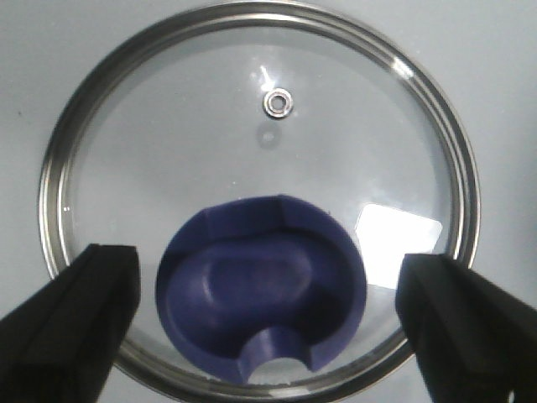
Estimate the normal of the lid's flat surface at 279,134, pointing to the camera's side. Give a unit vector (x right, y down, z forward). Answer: [0.03, 0.30, -0.95]
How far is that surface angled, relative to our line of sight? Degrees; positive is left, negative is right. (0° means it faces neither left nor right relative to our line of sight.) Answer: -3
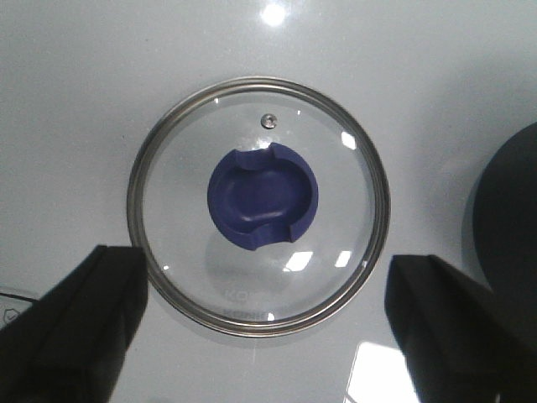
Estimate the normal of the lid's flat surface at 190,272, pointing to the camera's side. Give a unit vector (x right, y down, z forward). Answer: [0.06, -0.07, -1.00]
